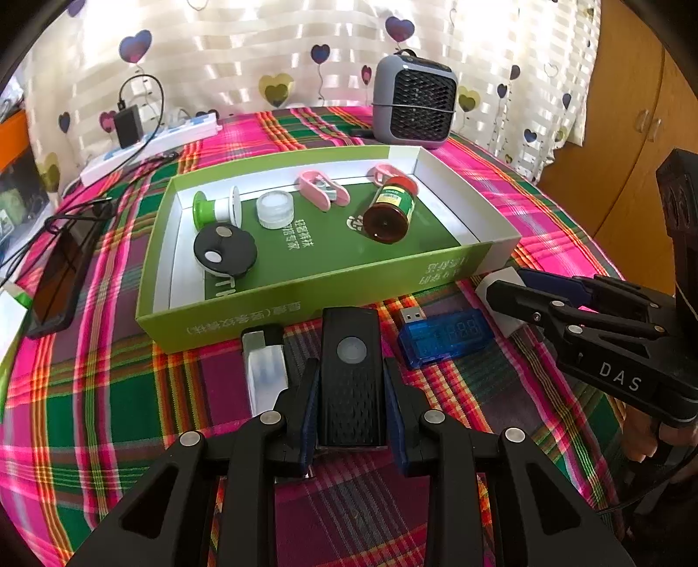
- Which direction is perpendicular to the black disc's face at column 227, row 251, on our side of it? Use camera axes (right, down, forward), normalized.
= (0.56, -0.60, -0.57)
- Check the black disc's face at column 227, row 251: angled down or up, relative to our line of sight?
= up
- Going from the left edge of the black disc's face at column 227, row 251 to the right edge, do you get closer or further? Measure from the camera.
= further
